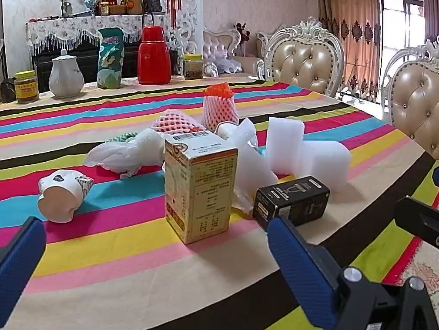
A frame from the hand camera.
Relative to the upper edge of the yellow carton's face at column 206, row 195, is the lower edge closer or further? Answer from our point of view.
further
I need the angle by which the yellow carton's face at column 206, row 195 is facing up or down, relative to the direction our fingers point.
down by 7°
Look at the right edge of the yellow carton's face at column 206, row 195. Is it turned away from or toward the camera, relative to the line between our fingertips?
away from the camera
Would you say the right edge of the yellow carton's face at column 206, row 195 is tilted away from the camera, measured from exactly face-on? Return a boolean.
true
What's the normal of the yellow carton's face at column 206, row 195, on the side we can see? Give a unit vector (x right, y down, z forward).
[0.54, 0.42, -0.73]
